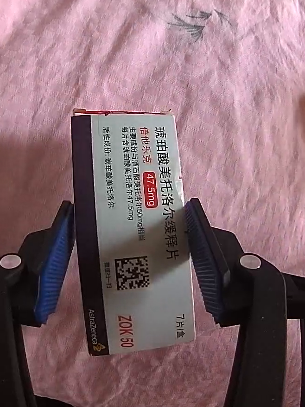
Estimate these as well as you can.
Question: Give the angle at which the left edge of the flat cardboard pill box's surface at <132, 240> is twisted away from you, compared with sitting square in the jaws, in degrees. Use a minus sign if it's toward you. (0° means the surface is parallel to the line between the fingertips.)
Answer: -10

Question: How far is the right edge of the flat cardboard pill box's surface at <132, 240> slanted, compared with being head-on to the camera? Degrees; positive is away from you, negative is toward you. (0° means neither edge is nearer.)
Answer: 11

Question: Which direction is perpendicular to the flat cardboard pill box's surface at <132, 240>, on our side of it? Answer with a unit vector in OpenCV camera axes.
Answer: (0.25, -0.07, -0.96)

